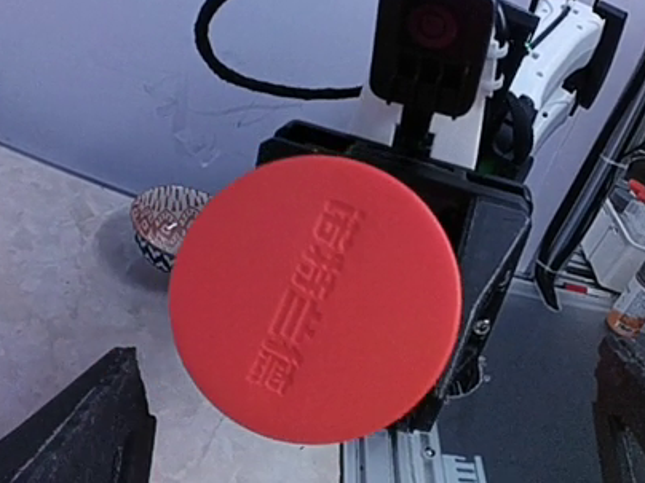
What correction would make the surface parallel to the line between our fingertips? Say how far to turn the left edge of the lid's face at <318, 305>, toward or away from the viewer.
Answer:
turn it toward the viewer by 5 deg
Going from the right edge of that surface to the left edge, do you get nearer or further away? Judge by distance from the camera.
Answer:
further away
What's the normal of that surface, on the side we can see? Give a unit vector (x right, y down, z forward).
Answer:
x=-0.16, y=-0.16, z=-0.97
